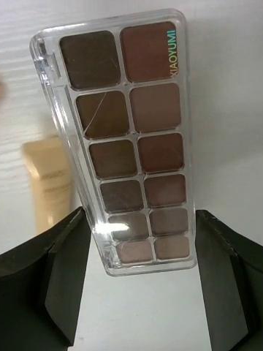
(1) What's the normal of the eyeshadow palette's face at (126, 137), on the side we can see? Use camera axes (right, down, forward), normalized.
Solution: [0.00, 0.58, -0.82]
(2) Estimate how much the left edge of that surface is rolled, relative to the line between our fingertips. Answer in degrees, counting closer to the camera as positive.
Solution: 2
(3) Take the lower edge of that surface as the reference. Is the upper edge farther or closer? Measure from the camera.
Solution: Closer.
